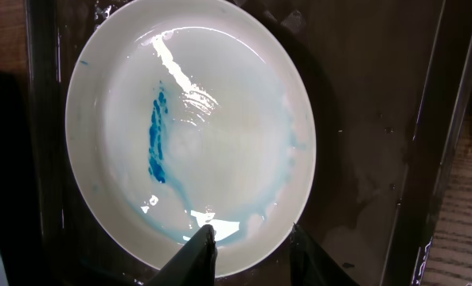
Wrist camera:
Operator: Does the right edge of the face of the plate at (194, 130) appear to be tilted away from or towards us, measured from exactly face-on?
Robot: towards us
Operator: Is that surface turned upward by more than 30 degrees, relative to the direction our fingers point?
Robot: no
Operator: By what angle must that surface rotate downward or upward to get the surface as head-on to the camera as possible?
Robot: turn it upward by 7 degrees
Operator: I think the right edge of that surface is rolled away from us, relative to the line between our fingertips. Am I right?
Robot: no
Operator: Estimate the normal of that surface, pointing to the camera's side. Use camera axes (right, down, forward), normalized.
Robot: (-0.38, 0.14, -0.91)
